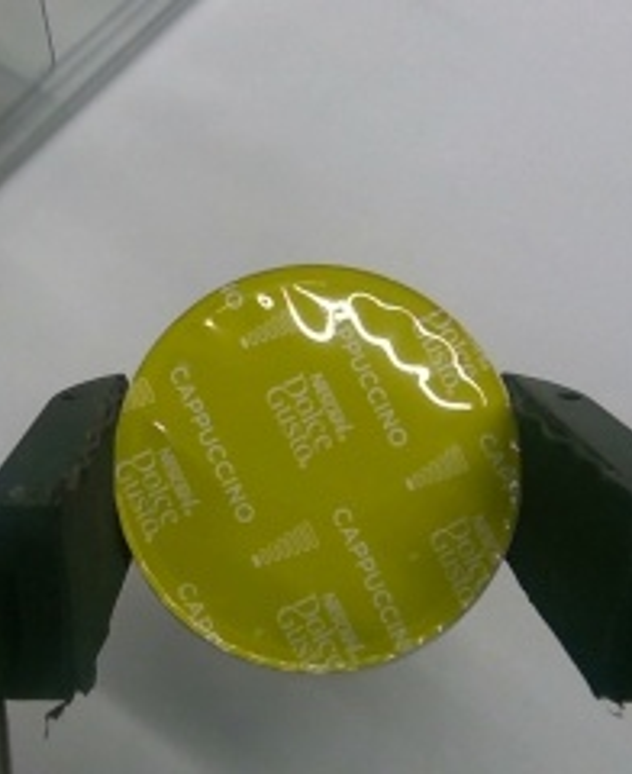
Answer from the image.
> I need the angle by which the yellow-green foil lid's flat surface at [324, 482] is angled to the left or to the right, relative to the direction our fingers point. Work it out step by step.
Normal (right, down, forward): x=0.07, y=-0.12, z=-0.99
Fingers: x=-0.09, y=-0.31, z=0.95
Result: 2 degrees to the left
